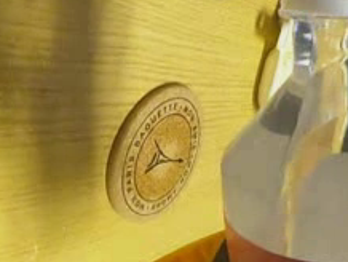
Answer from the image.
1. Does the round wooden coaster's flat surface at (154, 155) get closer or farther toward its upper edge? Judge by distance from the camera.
Closer.
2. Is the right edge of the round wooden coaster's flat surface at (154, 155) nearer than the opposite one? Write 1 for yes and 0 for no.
0
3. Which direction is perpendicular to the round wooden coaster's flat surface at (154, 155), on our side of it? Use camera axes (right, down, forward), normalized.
(0.83, 0.25, -0.50)
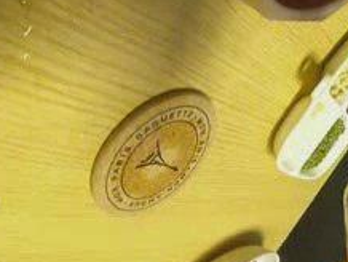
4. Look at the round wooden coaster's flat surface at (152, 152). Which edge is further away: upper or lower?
The lower edge.
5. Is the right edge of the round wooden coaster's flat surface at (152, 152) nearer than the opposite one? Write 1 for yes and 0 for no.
0
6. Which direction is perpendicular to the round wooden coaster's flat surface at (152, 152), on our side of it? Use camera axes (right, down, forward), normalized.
(0.67, 0.53, -0.52)
